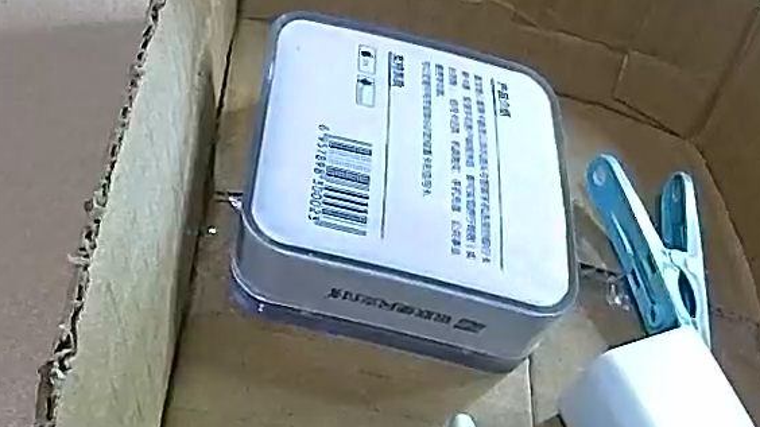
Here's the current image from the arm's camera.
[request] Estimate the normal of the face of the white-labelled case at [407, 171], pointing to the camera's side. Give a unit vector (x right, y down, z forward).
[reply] [0.25, -0.58, -0.78]
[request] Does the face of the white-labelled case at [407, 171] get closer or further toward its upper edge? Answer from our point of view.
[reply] further
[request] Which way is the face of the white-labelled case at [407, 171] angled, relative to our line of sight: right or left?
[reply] right
